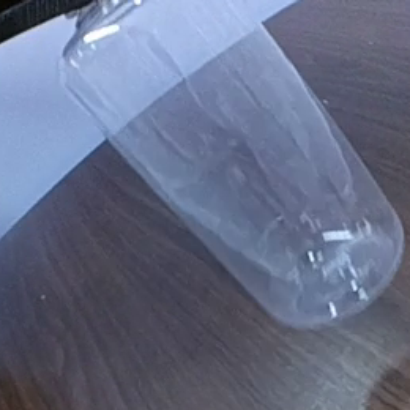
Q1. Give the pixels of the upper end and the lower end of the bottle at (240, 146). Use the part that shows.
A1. (99, 0) and (373, 298)

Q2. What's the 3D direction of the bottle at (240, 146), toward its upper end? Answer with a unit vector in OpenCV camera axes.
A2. (-0.68, -0.69, -0.24)

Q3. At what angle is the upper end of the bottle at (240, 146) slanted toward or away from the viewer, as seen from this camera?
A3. 13° toward

